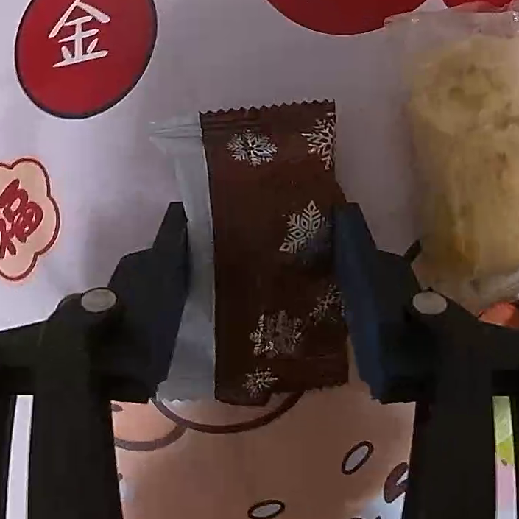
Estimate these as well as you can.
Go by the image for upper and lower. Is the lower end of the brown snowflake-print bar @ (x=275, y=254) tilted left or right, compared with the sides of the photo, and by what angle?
3 degrees right.
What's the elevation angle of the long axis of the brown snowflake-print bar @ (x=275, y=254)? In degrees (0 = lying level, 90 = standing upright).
12 degrees.
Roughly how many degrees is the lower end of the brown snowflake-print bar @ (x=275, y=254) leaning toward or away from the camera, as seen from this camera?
11 degrees away from the camera.
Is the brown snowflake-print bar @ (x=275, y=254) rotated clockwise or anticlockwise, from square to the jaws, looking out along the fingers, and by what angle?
4 degrees anticlockwise.
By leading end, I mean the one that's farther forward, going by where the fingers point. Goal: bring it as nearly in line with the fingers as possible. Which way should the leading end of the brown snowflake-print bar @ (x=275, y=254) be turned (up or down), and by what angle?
Turn it 65 degrees down.
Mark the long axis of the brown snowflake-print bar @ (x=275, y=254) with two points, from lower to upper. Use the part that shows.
(x=283, y=404) and (x=267, y=103)
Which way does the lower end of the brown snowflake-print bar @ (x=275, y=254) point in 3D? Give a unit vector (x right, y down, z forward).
(0.05, 0.98, 0.18)
